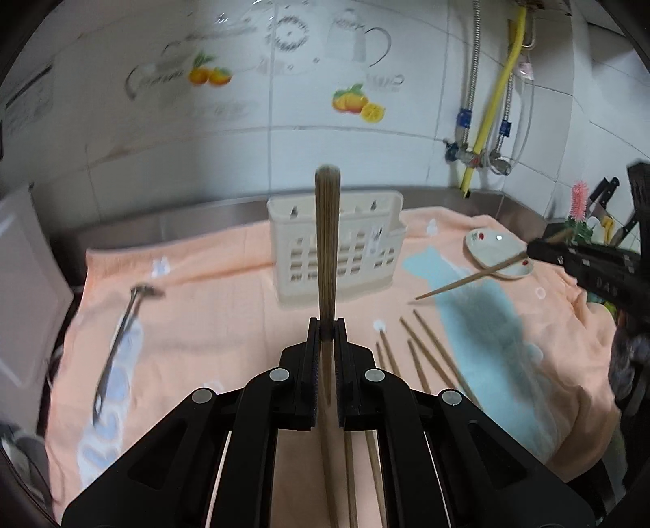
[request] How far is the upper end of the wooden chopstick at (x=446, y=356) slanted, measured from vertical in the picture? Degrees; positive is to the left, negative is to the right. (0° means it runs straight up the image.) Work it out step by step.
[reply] Ends: upper (x=413, y=309); lower (x=476, y=404)
Result: 34
